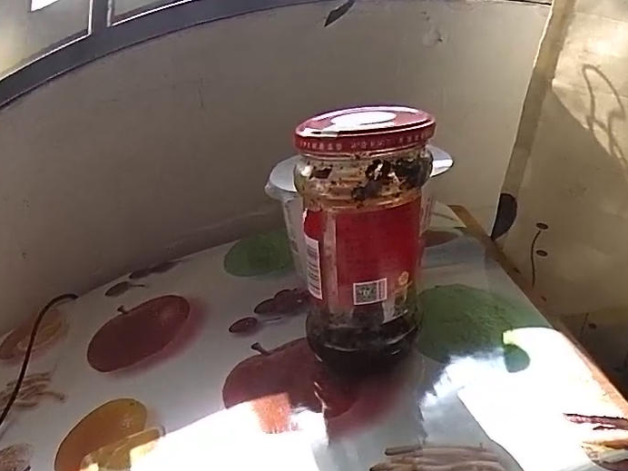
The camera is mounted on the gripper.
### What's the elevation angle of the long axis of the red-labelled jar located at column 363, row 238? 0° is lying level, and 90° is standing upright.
88 degrees

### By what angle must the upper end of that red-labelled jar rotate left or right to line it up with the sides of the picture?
turn it 1 degree right

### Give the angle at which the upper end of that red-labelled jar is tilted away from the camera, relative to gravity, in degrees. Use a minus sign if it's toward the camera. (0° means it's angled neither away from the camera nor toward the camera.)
2

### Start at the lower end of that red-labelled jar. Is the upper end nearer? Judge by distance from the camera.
yep

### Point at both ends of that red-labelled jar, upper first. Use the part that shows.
column 366, row 106 and column 370, row 372

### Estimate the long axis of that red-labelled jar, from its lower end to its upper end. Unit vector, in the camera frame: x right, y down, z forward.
x=-0.12, y=-0.92, z=-0.37

